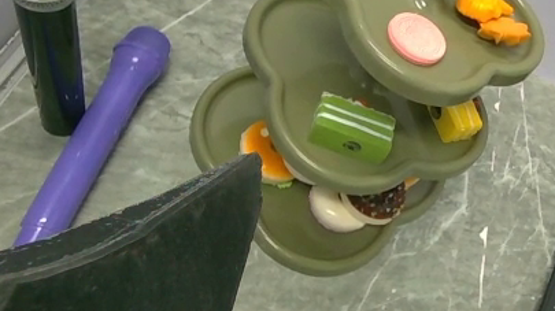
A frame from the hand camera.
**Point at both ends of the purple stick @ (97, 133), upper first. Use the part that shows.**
(156, 29) and (31, 250)

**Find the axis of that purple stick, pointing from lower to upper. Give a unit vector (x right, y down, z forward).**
(0.28, -0.87, 0.40)

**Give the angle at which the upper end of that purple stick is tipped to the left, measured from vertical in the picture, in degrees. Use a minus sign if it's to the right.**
-29

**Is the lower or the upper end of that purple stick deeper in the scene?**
Upper.

